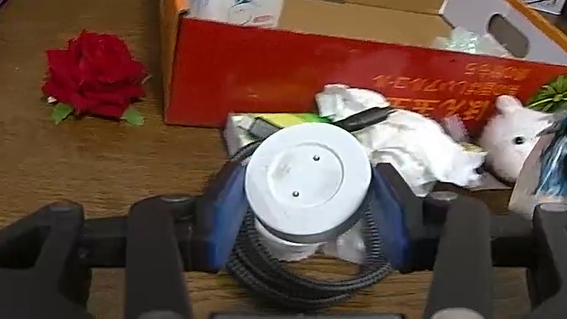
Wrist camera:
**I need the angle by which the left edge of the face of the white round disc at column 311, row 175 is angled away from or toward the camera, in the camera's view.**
away by 5 deg

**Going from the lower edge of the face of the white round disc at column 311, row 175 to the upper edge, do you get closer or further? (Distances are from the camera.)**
further

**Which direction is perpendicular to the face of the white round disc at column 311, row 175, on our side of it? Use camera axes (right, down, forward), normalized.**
[-0.13, -0.43, -0.90]

